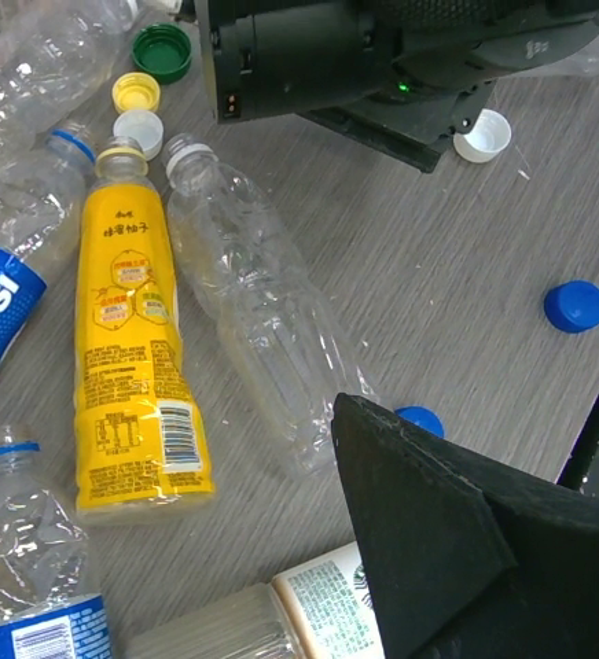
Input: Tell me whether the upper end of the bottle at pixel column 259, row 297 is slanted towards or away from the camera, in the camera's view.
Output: away
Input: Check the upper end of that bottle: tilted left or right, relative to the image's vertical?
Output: left
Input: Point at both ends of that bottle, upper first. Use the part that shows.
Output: column 180, row 134 and column 338, row 462
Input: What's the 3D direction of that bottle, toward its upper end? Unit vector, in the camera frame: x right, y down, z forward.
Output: (-0.42, -0.85, 0.31)
